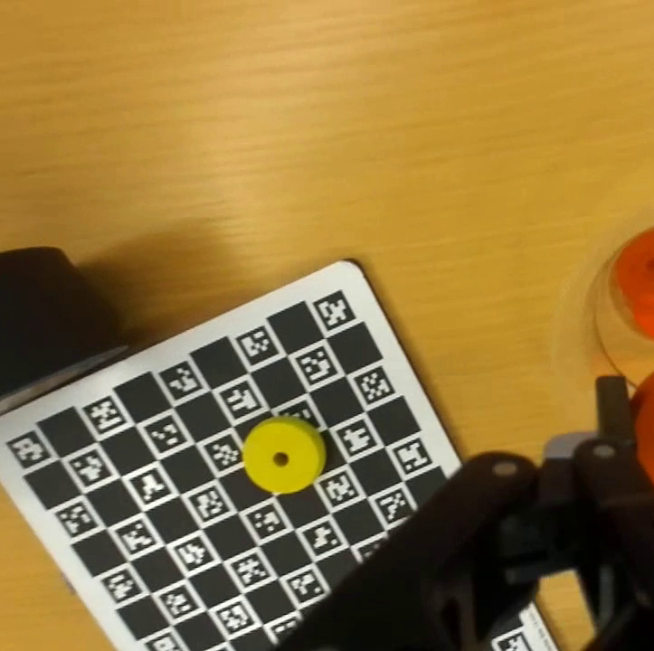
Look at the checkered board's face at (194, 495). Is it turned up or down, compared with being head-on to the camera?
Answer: down
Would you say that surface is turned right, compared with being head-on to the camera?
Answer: no
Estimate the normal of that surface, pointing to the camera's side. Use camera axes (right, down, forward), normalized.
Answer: [-0.29, 0.19, -0.94]
